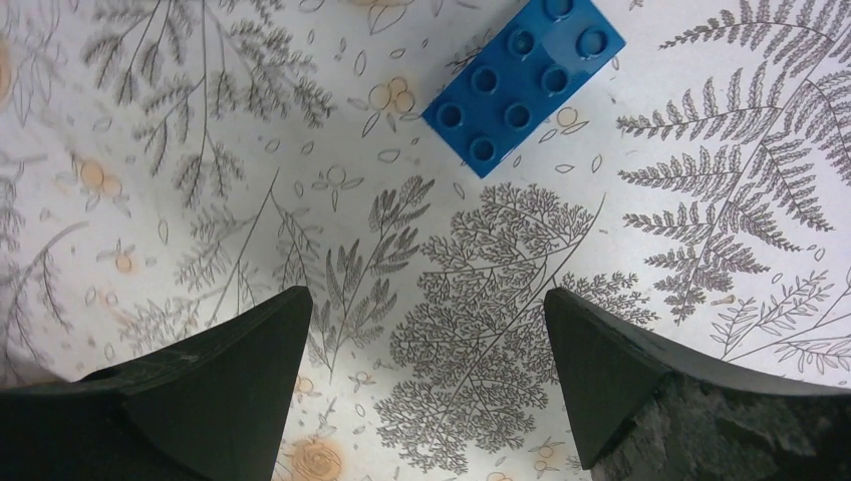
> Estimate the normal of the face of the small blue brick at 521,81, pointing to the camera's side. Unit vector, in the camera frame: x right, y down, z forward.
[-0.11, 0.31, -0.94]
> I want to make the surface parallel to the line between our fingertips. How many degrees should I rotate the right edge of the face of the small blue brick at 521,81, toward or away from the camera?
Turn it 5 degrees away from the camera
